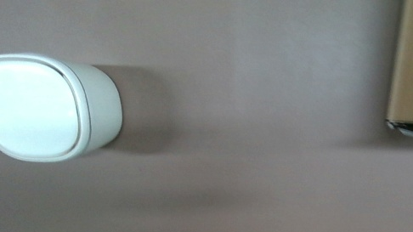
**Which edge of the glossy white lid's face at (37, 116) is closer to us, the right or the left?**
the right edge

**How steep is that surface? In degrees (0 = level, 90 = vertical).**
1 degree

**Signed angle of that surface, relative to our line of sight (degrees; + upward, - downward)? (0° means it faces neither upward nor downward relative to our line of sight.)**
-9

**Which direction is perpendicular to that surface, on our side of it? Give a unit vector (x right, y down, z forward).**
(-0.16, 0.09, -0.98)

